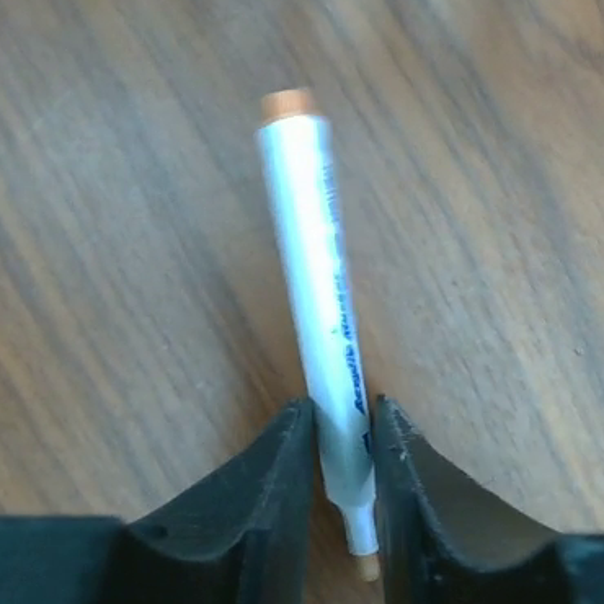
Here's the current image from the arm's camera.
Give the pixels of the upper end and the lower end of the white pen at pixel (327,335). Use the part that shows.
(286,91) and (368,579)
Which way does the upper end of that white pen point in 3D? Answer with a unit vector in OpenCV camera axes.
x=-0.17, y=-0.98, z=-0.12
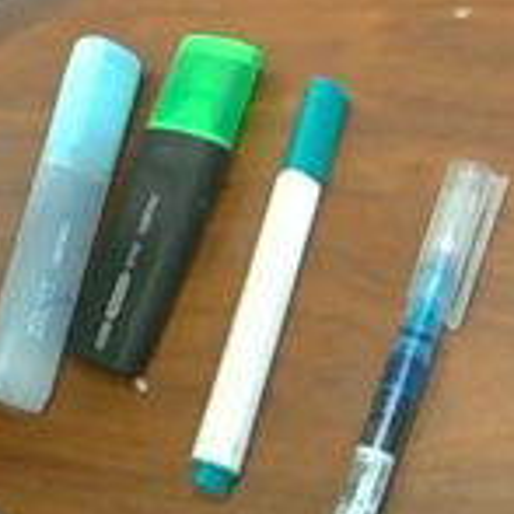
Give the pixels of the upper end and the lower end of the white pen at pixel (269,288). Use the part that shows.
(332,80) and (206,494)
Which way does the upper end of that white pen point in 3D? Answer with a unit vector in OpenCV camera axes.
x=0.27, y=-0.91, z=0.30
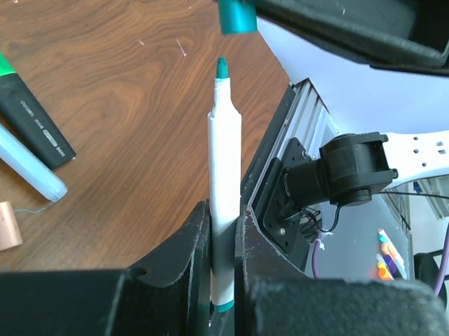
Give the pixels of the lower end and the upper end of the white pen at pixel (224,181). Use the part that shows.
(221,311) and (226,57)
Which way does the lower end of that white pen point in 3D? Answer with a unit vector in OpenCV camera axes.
x=-0.02, y=0.95, z=0.32
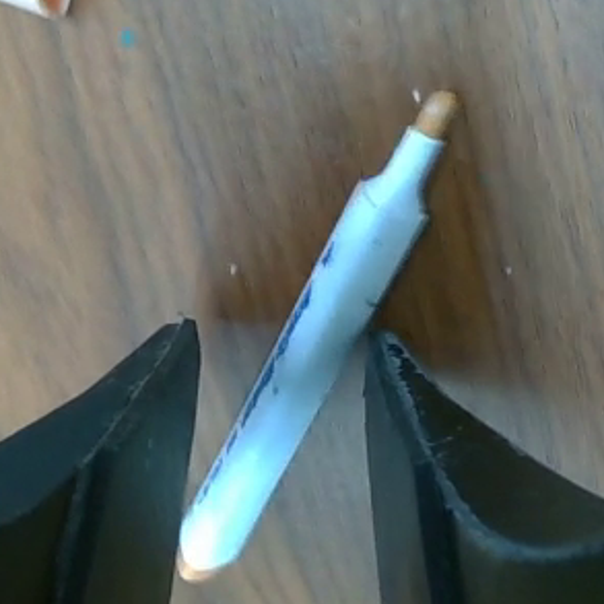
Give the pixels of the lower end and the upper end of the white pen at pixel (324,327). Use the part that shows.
(188,580) and (449,92)
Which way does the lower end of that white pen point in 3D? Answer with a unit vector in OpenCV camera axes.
x=-0.43, y=0.82, z=0.38
